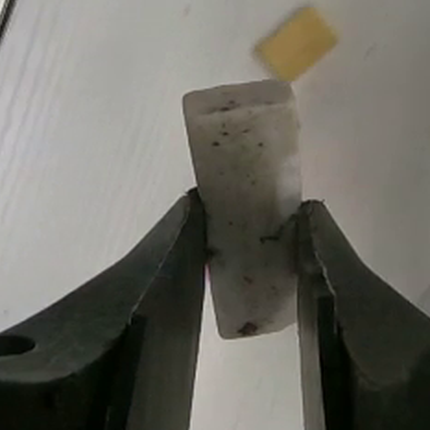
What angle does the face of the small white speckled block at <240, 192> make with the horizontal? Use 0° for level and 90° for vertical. 20 degrees
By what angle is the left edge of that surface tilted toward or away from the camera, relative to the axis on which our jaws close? 1 degree toward the camera
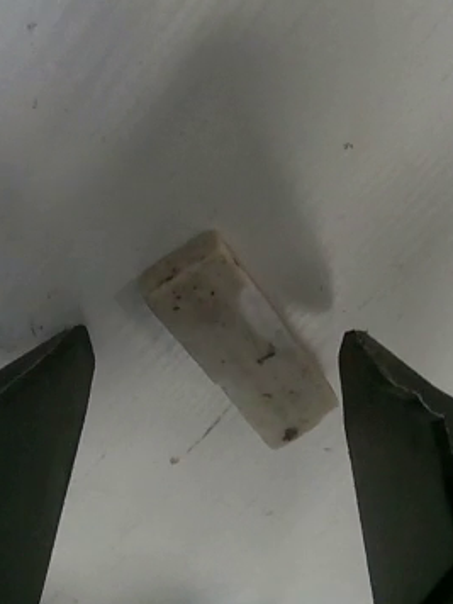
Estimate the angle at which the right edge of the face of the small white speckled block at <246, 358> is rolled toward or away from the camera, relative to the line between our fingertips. 13 degrees away from the camera
